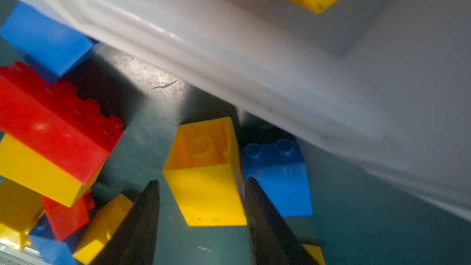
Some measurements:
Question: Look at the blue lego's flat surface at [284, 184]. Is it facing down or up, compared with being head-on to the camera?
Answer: Down.

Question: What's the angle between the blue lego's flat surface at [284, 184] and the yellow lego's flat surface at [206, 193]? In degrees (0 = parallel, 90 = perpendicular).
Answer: 2°.

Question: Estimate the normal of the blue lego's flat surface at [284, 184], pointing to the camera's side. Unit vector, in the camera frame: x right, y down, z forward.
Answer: [0.01, 0.62, -0.78]

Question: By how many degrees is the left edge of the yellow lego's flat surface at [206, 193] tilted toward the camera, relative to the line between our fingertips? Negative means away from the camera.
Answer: -8

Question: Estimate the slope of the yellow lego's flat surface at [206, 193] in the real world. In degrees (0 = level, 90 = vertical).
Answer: 4°.

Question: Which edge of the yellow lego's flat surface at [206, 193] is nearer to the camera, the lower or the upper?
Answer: The upper edge.

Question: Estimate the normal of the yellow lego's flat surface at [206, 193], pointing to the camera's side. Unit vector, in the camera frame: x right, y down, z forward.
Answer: [0.04, 0.60, -0.80]

